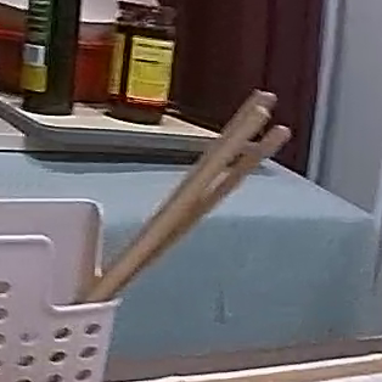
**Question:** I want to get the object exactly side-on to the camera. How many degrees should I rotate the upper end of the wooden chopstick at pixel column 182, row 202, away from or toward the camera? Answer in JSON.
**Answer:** {"turn": "away", "degrees": 19}

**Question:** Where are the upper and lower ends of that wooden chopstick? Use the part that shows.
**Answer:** column 270, row 93 and column 89, row 308

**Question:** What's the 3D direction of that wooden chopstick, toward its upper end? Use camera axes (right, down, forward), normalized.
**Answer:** [0.63, -0.72, -0.30]

